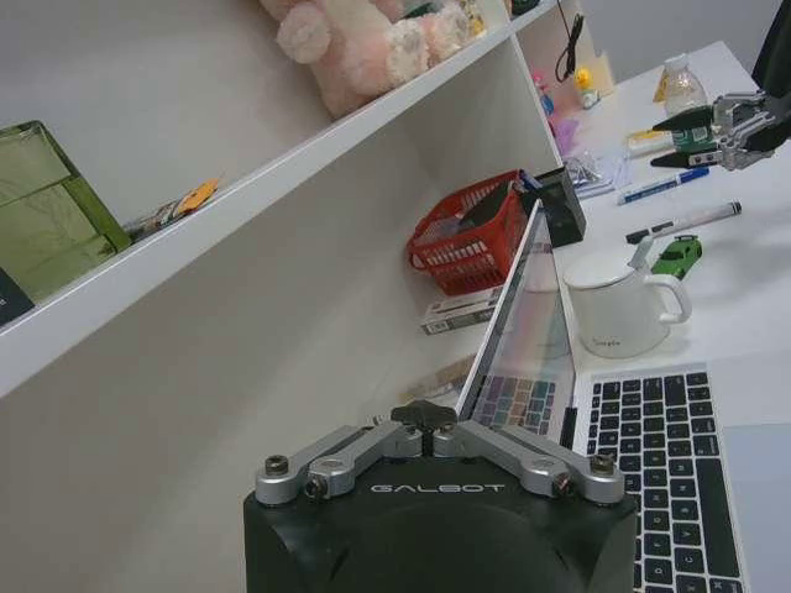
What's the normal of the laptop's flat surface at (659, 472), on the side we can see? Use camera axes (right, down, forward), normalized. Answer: (-0.45, -0.82, -0.36)
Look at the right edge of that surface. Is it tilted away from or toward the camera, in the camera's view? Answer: toward the camera
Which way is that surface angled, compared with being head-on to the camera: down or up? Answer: up
